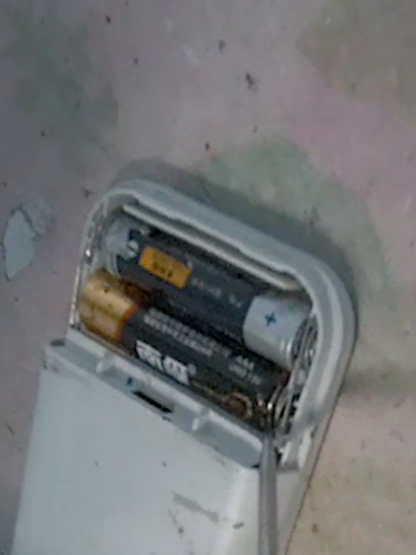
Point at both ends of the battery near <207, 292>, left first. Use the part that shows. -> <104, 239> and <307, 344>
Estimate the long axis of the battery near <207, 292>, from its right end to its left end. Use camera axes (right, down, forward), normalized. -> (-0.77, -0.35, 0.53)
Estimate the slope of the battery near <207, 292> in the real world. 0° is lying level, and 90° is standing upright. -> 3 degrees
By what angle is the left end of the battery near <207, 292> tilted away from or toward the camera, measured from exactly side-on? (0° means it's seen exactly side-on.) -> Away from the camera by 32 degrees
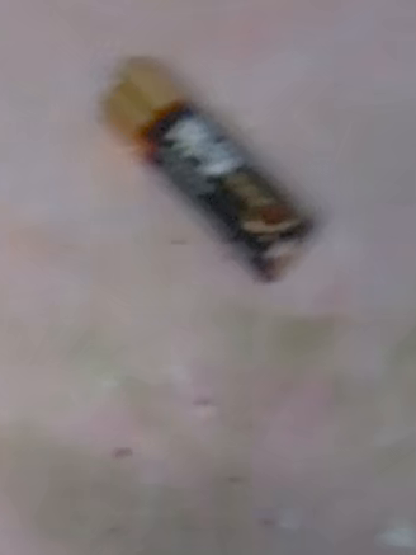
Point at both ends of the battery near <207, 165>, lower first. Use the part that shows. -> <297, 256> and <115, 72>
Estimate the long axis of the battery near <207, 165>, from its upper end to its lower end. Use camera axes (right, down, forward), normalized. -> (0.69, 0.65, -0.33)
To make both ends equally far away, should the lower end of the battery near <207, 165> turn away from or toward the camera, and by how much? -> Turn it away from the camera by 23 degrees
